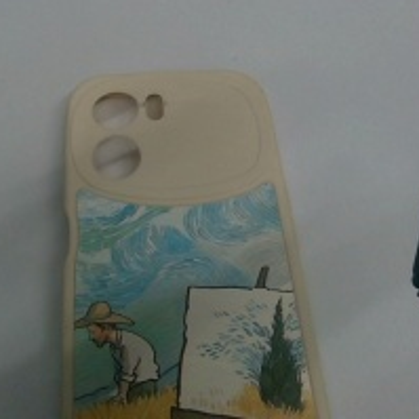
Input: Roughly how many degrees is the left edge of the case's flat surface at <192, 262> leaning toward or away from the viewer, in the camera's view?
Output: toward by 6°
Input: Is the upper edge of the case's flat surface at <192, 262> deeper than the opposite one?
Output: yes
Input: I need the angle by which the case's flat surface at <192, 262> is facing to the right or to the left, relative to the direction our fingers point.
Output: right by 2°
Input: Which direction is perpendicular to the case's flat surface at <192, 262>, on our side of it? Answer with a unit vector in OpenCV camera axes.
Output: (0.13, -0.37, -0.92)
